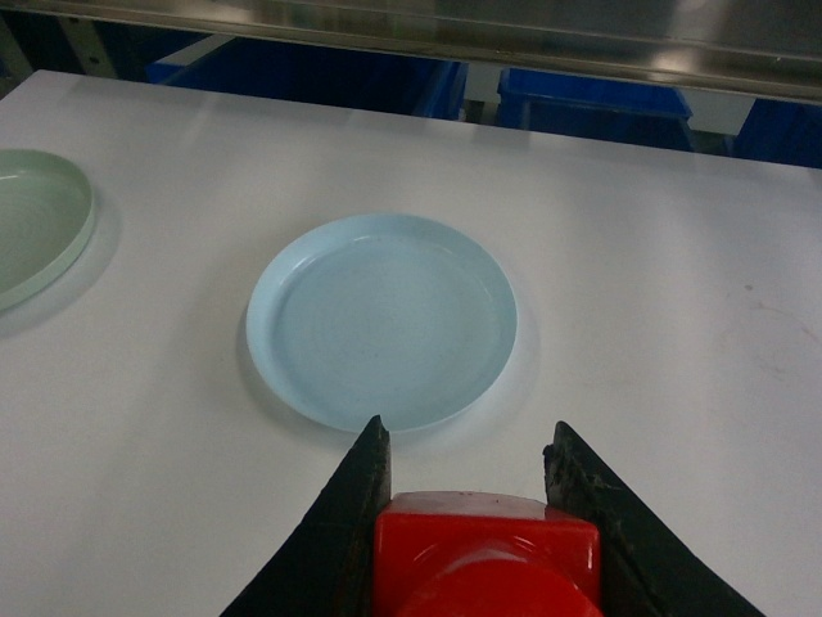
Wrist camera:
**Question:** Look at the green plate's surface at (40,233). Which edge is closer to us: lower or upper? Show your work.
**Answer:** Normal (right, down, forward): x=-0.03, y=-0.58, z=-0.82
Result: Lower

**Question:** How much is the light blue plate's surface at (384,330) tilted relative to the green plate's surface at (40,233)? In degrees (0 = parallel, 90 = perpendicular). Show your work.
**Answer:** Normal (right, down, forward): x=0.02, y=-0.59, z=-0.81
Other normal: x=-0.03, y=-0.58, z=-0.82
Result: 3°

